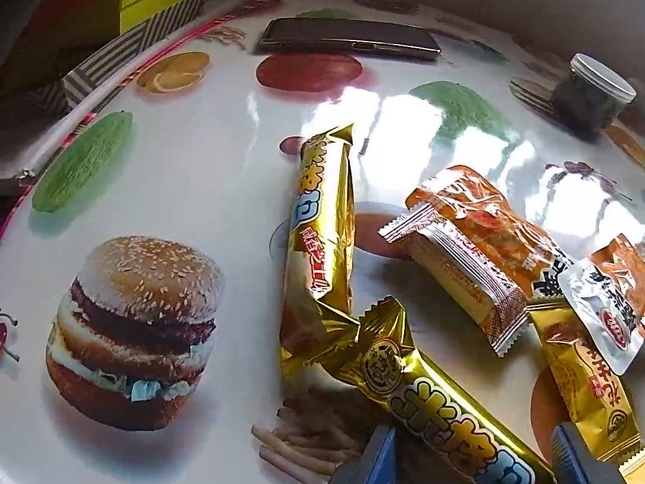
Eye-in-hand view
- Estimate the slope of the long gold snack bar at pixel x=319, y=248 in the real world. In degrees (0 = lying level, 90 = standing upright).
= 0°
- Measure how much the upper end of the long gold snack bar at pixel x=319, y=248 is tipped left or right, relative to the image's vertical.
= Right by 4°
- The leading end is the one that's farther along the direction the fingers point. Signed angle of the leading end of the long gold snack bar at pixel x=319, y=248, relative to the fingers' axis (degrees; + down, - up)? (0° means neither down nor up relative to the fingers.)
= -53
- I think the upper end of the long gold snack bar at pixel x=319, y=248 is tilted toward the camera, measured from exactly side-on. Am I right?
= No
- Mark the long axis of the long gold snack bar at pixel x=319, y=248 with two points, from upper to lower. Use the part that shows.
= x=335, y=123 and x=317, y=375
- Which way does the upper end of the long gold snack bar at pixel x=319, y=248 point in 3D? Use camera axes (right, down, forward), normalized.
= (0.04, -0.79, 0.61)
